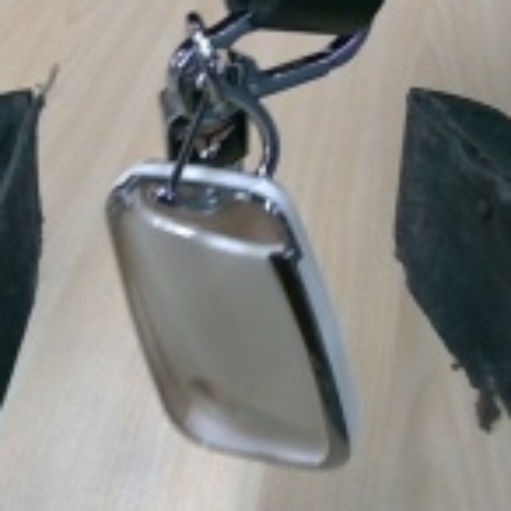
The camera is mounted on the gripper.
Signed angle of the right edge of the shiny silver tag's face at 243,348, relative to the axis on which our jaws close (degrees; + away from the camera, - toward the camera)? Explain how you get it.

Normal (right, down, forward): (-0.15, 0.56, -0.82)
Line between the fingertips: (0.99, -0.01, 0.12)
Result: -14

